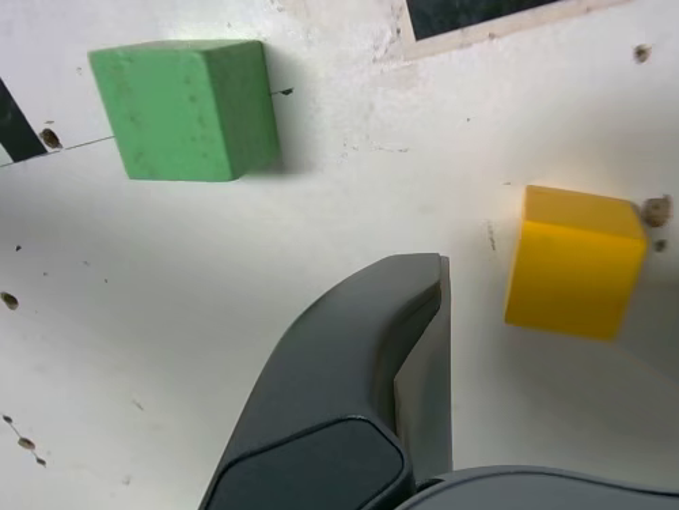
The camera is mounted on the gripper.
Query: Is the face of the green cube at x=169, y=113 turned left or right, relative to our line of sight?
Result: Left.
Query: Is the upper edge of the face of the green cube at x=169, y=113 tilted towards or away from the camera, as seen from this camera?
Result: Towards.
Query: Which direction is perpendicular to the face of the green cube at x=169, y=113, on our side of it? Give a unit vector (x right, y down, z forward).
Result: [-0.25, 0.40, -0.88]
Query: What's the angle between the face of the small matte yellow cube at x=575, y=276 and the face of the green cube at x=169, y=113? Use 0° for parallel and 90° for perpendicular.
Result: 3°.
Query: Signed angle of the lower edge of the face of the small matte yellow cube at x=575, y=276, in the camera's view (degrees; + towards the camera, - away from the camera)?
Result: -27
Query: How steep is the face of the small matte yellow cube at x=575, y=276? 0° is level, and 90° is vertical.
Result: 0°.
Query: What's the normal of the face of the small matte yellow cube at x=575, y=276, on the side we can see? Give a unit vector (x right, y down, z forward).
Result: [-0.30, 0.42, -0.86]
